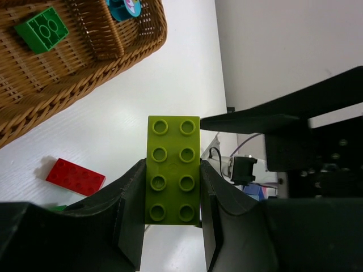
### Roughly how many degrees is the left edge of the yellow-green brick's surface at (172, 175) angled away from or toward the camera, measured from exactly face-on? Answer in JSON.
{"direction": "none", "degrees": 0}

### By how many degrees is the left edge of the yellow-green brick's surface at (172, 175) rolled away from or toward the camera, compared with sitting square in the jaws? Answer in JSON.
{"direction": "toward", "degrees": 3}

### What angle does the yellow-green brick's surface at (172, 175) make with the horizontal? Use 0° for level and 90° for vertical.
59°

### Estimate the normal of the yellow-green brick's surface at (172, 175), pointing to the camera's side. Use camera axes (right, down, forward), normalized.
x=0.05, y=-0.20, z=-0.98

